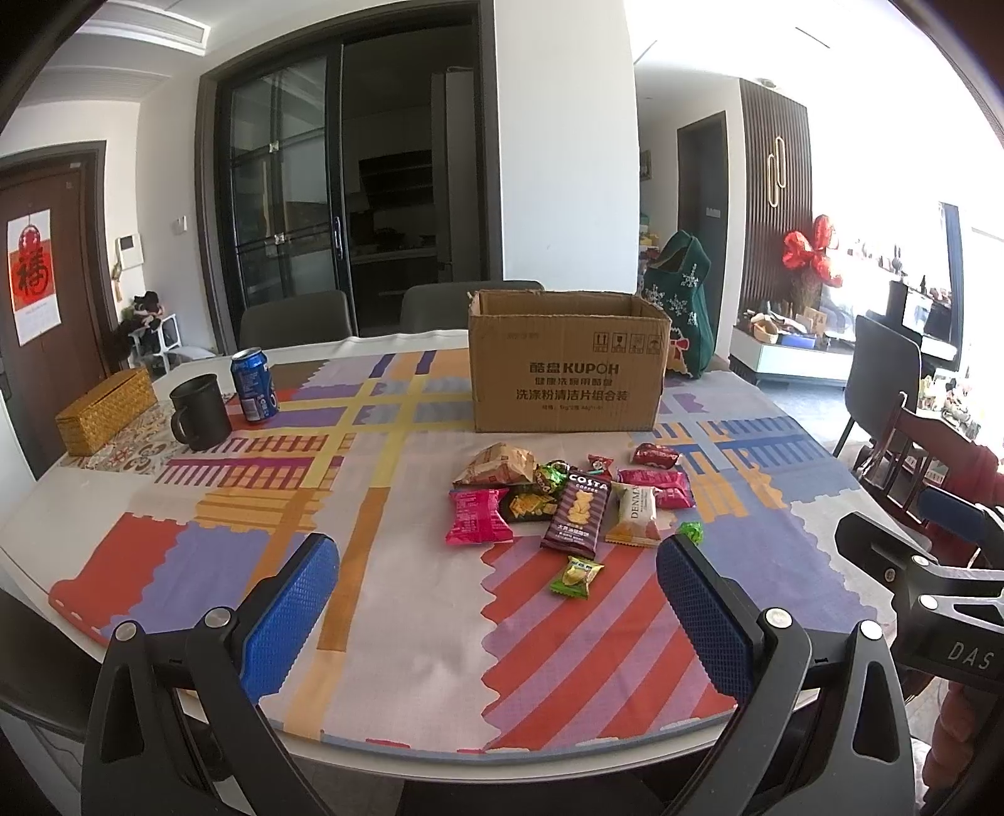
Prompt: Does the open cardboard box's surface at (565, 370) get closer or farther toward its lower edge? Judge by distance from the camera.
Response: farther

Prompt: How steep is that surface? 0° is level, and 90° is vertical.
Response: 88°

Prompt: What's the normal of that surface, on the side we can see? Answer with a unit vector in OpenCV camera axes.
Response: x=-0.03, y=0.49, z=-0.87

